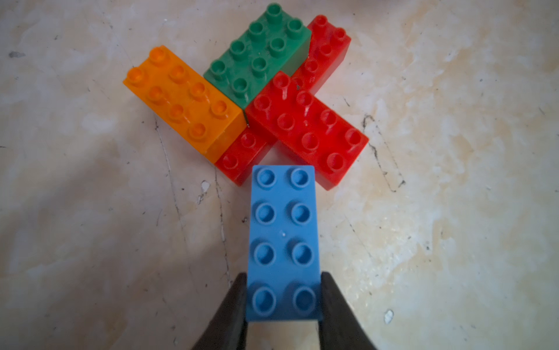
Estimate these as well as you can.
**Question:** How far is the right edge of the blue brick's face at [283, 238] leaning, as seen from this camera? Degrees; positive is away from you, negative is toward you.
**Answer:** 1

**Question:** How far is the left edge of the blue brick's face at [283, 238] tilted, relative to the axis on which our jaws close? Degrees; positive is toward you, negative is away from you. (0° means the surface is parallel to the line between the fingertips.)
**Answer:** 1

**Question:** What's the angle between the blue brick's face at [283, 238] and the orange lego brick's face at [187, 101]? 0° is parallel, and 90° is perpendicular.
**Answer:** 8°

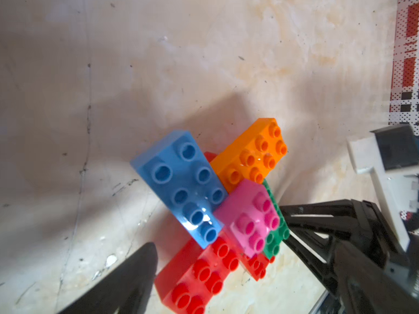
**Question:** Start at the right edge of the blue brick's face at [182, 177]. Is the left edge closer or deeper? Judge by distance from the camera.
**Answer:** closer

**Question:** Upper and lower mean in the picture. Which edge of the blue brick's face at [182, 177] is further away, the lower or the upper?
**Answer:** the lower edge

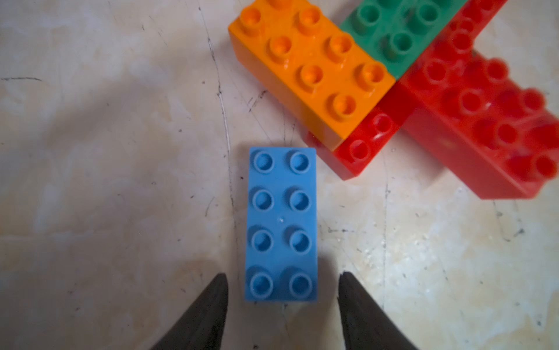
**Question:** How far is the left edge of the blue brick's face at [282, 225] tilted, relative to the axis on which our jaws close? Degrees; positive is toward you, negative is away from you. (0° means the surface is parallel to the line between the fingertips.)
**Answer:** -2

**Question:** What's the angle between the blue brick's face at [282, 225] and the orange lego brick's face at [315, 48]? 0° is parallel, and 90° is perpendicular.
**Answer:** 4°

